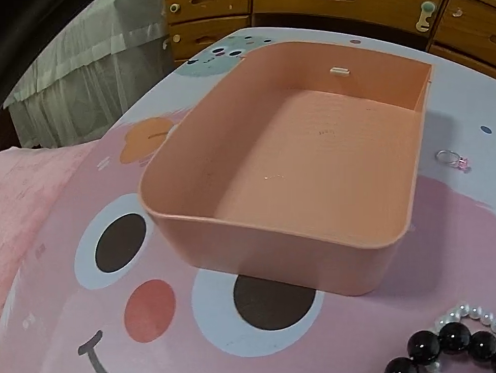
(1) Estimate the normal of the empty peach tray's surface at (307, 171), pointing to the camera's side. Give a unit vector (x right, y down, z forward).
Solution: [-0.17, -0.68, -0.72]
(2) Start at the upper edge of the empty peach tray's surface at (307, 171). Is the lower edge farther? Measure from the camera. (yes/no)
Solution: no
